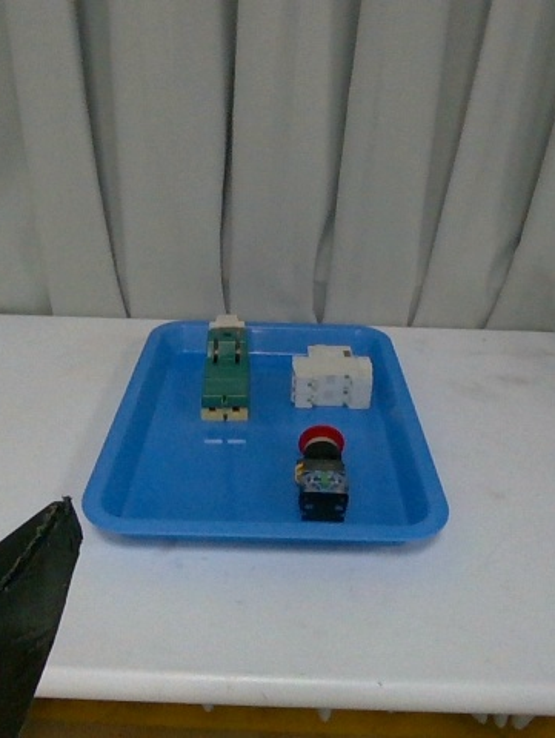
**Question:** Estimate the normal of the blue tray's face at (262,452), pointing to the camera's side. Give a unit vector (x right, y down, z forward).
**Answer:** [0.02, -0.86, -0.51]

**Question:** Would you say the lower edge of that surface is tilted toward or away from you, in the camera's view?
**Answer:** toward me

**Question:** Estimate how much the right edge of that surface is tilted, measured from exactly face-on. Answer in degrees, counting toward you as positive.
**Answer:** -1

